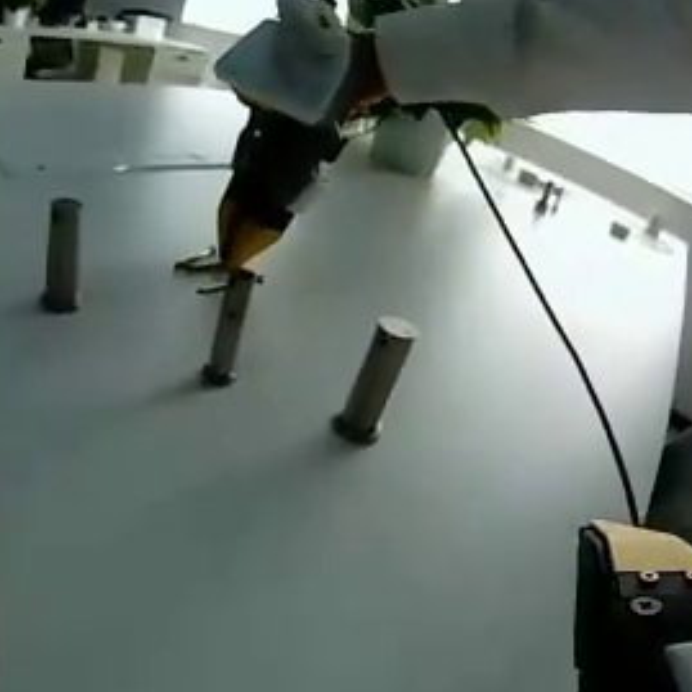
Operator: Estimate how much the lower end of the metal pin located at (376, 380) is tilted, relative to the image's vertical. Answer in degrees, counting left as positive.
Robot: 23
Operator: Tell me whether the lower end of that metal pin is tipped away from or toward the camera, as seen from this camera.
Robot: away from the camera
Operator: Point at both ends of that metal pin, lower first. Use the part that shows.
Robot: (350, 440) and (401, 320)
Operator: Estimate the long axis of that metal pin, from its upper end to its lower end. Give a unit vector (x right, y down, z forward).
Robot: (-0.29, 0.81, 0.51)
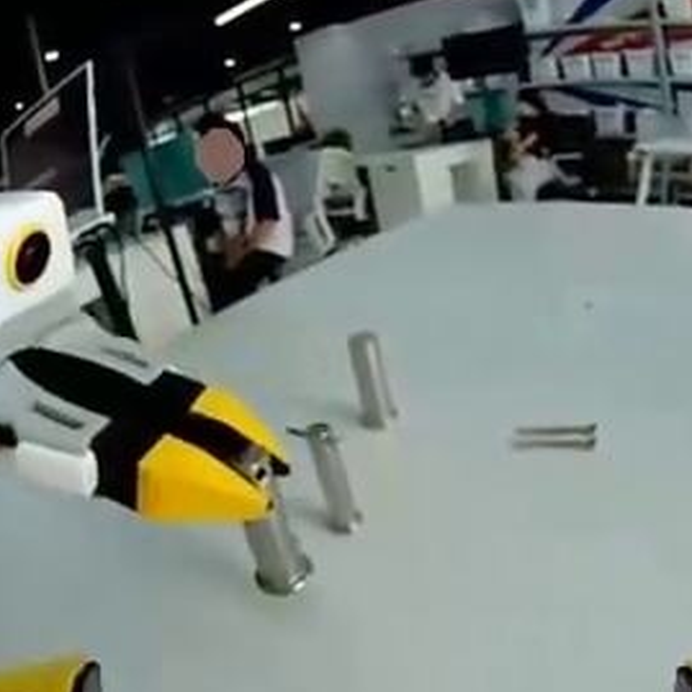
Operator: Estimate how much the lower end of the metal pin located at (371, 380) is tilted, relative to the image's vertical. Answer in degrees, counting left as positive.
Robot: -12
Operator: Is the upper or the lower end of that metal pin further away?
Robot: the lower end
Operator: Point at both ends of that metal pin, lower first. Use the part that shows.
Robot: (381, 428) and (361, 332)
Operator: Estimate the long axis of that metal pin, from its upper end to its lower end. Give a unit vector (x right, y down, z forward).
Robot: (0.21, 0.92, 0.33)
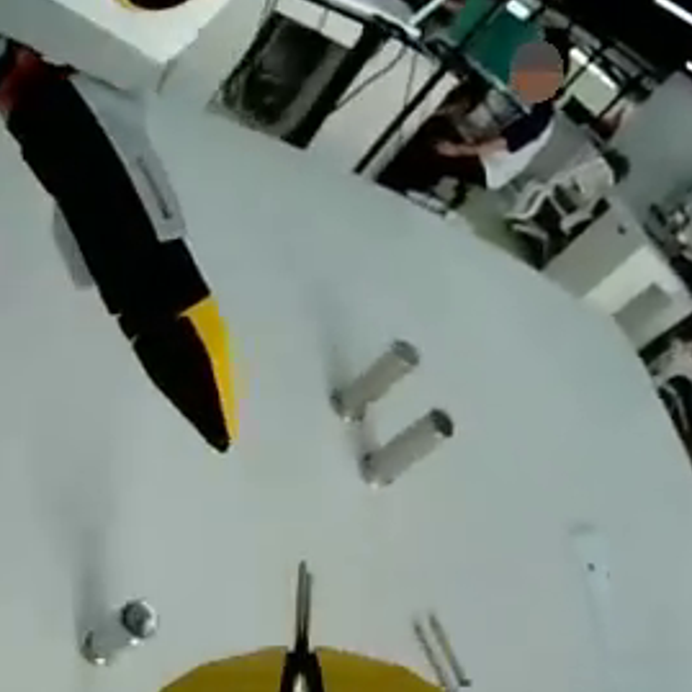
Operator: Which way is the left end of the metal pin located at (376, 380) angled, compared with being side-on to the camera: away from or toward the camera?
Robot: away from the camera
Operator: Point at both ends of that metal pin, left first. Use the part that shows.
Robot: (338, 413) and (413, 346)
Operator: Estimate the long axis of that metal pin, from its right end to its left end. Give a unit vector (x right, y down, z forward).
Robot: (-0.59, 0.60, 0.54)
